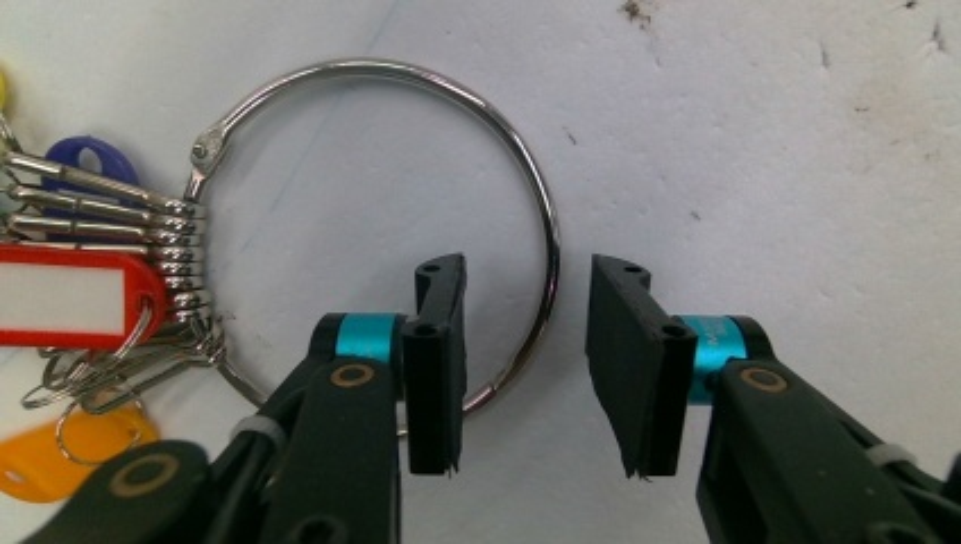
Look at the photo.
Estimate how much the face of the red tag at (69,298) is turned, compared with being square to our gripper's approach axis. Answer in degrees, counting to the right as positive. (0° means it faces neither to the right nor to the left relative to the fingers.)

8

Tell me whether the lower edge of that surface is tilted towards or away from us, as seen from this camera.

Away.

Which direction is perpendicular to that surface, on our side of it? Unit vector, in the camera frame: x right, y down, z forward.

[0.13, 0.19, -0.97]

